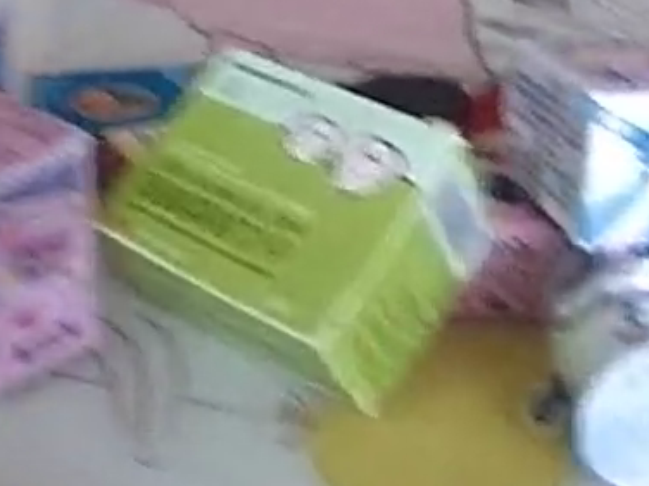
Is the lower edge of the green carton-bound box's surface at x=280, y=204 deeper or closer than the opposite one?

closer

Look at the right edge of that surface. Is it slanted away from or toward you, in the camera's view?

toward

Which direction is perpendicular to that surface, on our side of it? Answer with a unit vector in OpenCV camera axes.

x=-0.30, y=-0.49, z=-0.82

